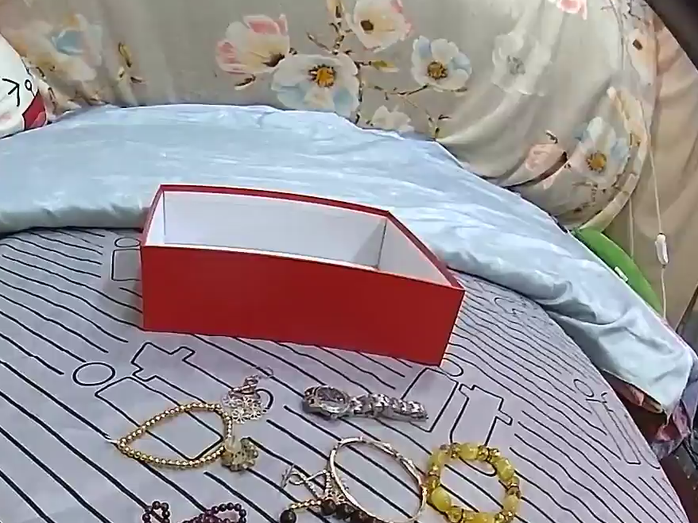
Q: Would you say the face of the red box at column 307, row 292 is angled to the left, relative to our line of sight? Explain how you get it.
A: Normal (right, down, forward): [0.24, 0.40, -0.88]
Result: no
